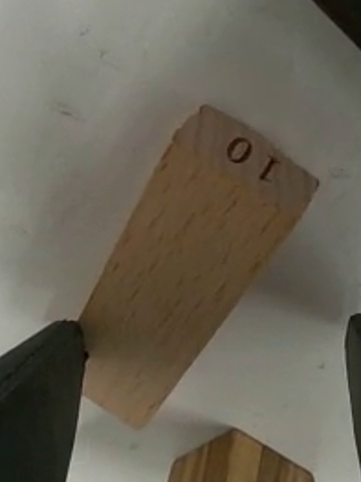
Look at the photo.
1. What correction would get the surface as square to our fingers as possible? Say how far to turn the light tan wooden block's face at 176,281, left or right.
Turn it right by 13°
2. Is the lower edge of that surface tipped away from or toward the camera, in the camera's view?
Away
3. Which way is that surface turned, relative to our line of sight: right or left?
Left
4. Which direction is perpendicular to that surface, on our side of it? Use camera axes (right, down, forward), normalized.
(-0.28, 0.57, -0.77)
